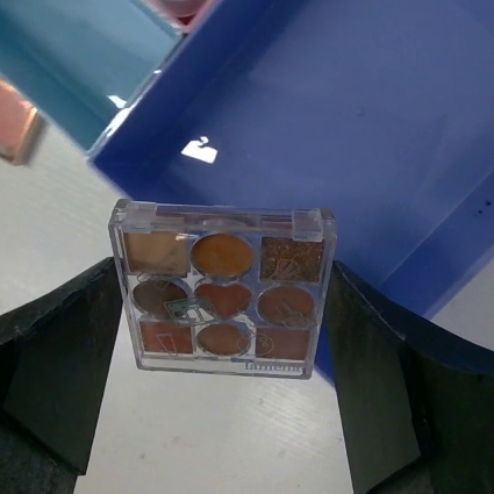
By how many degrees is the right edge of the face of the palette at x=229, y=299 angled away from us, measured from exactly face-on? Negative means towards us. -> -7
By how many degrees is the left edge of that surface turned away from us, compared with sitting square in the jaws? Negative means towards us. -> 3
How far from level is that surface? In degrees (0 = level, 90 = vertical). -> 27 degrees.
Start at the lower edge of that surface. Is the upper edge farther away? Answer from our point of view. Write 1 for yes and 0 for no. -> 0
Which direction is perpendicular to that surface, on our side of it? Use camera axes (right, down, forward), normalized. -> x=-0.06, y=0.60, z=-0.80
